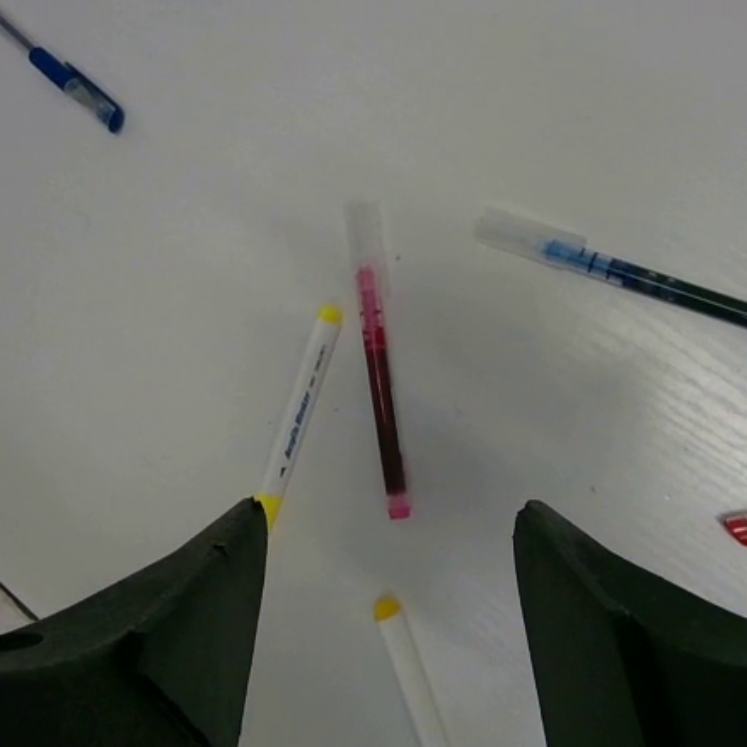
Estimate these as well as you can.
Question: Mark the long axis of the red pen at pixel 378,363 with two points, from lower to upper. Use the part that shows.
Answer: 397,519 and 360,201

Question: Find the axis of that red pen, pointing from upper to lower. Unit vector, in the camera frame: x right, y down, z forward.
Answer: [0.11, 0.99, -0.10]

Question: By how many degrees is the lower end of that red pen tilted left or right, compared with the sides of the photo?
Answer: 7° right.

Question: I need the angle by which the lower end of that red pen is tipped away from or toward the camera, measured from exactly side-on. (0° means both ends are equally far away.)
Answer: 7° toward the camera.

